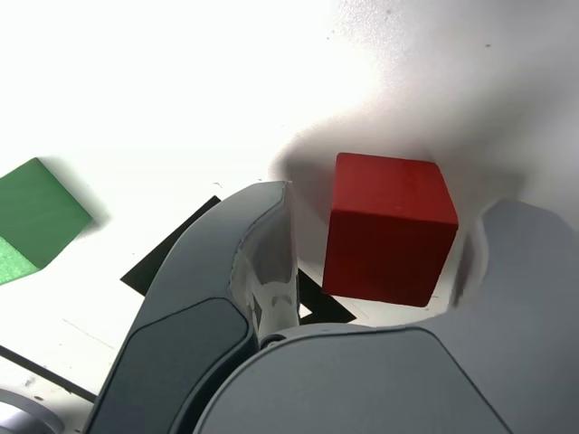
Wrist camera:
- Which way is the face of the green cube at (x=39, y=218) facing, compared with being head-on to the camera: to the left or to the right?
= to the right
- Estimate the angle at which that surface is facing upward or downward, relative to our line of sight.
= upward by 16°
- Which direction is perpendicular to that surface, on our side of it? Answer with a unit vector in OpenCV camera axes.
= [0.89, -0.24, -0.38]
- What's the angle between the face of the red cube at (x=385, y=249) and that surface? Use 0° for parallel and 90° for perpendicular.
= 88°
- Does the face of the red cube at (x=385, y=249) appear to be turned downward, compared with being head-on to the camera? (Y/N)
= Y
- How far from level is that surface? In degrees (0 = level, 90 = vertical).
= 3°
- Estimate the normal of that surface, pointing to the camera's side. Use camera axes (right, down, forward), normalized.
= [-0.16, 0.54, -0.83]
